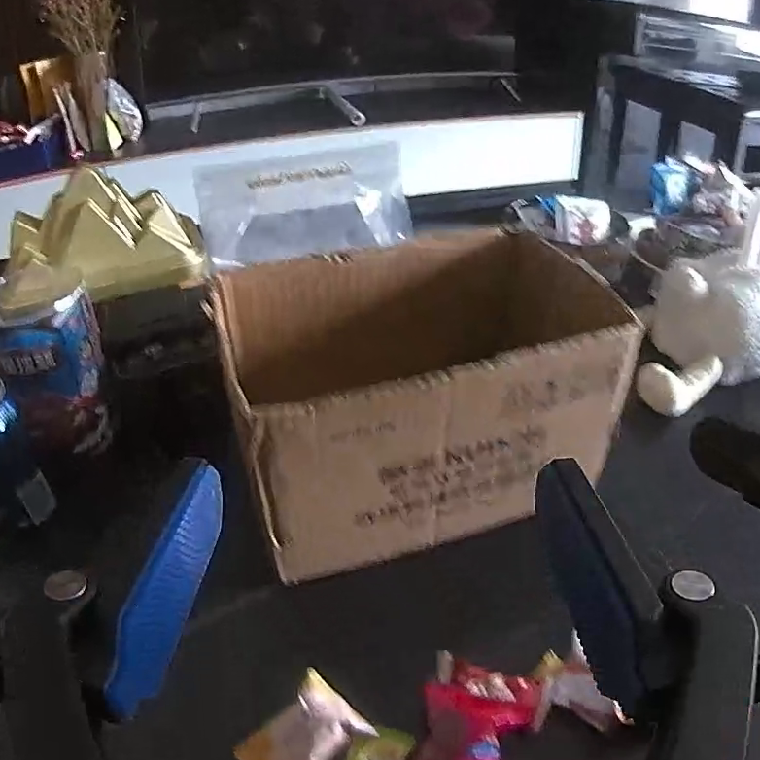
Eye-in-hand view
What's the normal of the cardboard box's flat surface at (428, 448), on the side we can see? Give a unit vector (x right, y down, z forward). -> [0.31, 0.61, -0.73]
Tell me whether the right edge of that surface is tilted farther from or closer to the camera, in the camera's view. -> Farther
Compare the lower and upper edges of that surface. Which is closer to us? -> Upper
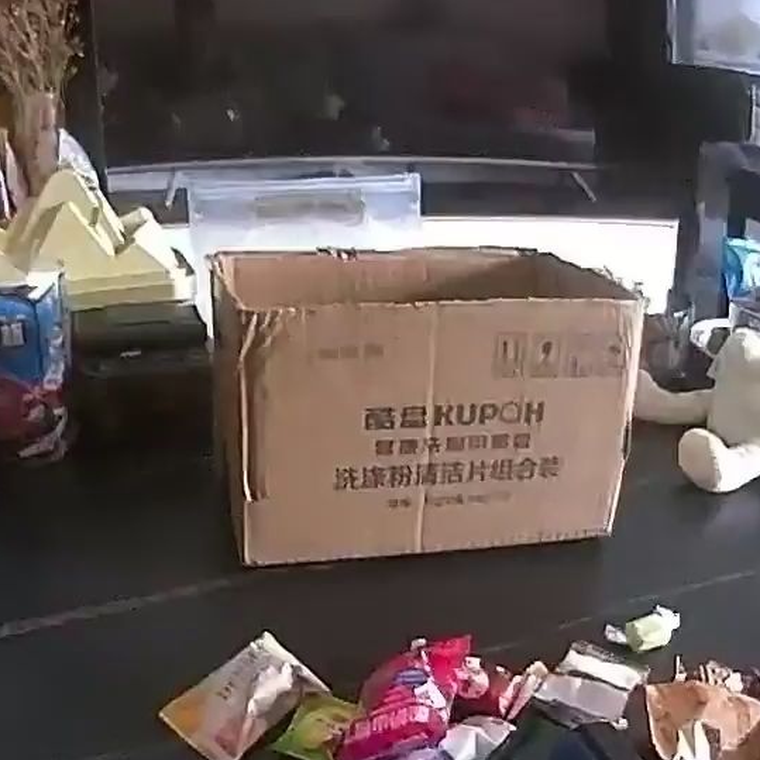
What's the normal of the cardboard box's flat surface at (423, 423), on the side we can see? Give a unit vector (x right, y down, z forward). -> [0.25, 0.36, -0.90]
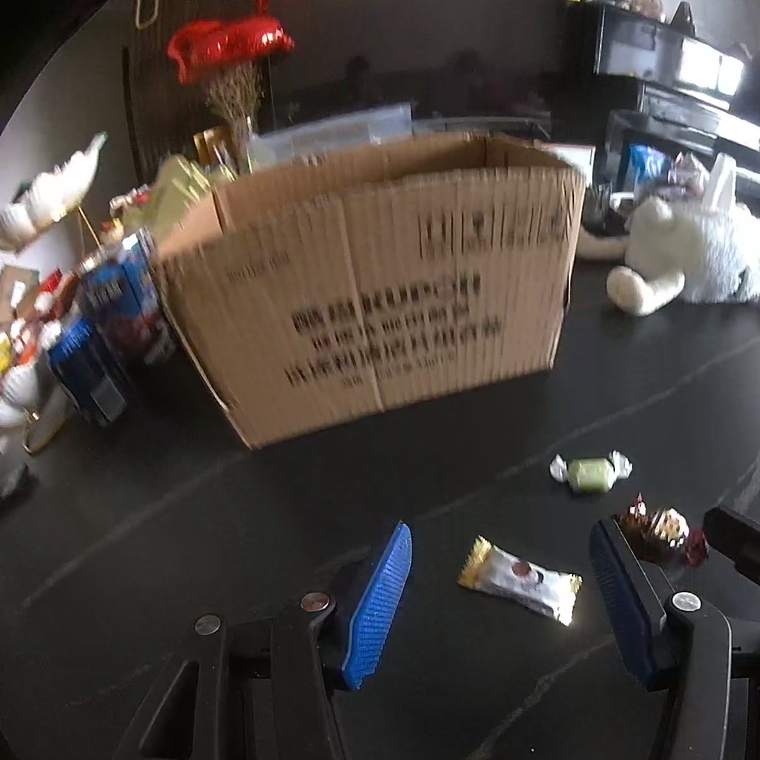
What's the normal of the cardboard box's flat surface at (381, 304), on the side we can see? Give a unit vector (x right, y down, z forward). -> [0.17, 0.68, -0.71]
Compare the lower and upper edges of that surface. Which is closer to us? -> Upper
